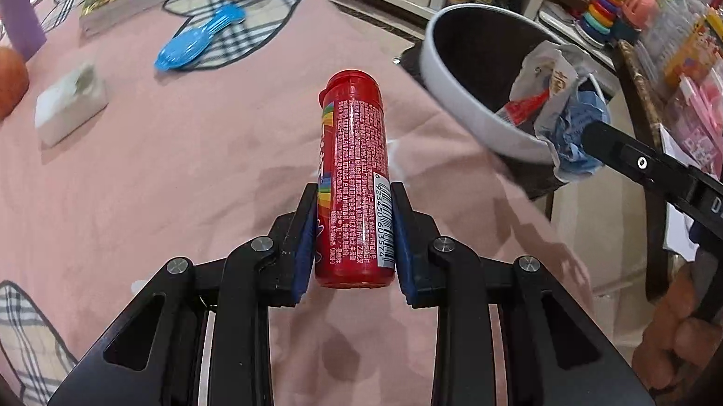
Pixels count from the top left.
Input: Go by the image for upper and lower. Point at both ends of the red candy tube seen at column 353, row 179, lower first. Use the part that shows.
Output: column 353, row 288 and column 353, row 70
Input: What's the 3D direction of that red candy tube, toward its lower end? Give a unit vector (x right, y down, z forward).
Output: (0.02, 0.93, -0.36)
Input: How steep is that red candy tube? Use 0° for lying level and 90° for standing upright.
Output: 0 degrees
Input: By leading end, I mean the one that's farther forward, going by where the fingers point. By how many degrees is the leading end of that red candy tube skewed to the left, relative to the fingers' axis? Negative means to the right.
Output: 0
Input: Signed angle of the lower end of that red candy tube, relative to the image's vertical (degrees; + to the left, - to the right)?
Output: 0
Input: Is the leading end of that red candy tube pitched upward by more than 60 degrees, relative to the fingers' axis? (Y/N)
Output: N
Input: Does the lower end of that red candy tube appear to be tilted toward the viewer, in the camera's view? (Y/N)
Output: Y
